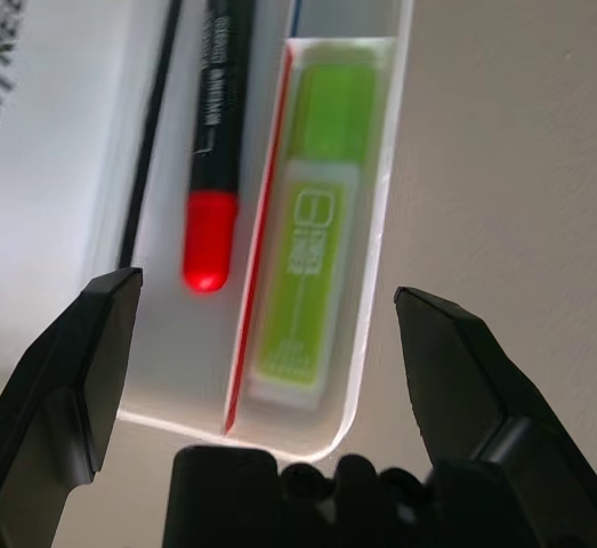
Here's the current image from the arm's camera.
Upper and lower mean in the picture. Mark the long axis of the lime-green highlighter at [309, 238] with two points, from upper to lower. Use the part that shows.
[338, 61] and [281, 403]
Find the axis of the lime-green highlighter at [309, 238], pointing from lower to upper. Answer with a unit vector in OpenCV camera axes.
x=0.16, y=-0.98, z=0.11
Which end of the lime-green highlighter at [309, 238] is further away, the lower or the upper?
upper
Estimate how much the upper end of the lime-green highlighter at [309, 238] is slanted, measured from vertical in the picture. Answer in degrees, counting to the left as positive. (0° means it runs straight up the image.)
-9
